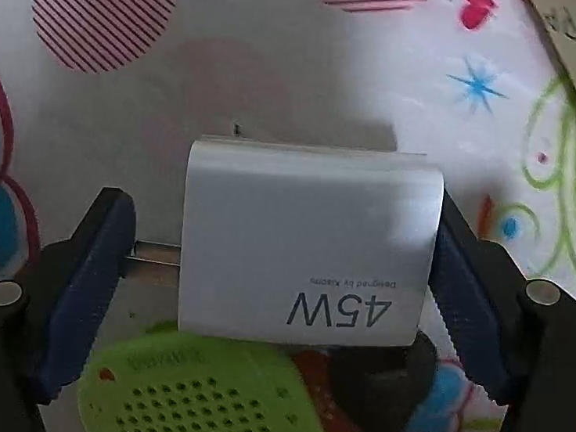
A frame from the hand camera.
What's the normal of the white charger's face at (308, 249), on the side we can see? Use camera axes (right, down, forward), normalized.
x=0.00, y=0.13, z=-0.99
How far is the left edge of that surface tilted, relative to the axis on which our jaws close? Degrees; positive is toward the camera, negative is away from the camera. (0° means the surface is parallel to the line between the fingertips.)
-2
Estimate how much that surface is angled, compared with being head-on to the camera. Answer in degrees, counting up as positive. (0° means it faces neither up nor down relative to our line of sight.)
-12
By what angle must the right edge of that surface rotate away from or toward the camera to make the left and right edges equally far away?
turn it 3 degrees toward the camera
